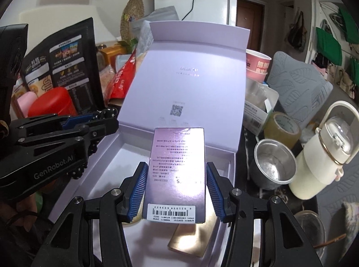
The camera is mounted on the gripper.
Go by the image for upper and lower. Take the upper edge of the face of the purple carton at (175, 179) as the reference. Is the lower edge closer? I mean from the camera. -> yes
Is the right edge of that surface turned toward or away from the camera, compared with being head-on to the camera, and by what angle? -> toward the camera by 5 degrees
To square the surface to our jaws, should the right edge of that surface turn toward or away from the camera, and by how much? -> turn it away from the camera by 5 degrees
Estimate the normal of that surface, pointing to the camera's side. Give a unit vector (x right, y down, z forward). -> x=-0.06, y=-0.55, z=-0.83
